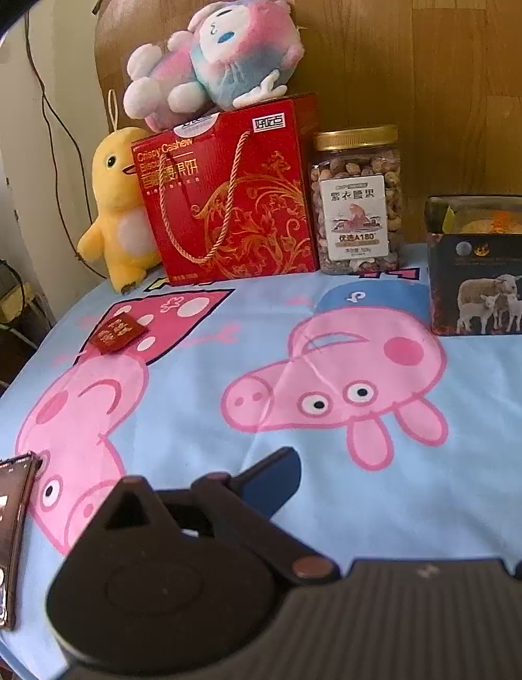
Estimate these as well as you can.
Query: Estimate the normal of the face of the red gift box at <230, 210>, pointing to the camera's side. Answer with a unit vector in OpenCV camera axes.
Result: (-0.29, 0.61, -0.73)
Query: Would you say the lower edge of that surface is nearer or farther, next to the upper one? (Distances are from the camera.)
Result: farther
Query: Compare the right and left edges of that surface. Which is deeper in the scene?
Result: left
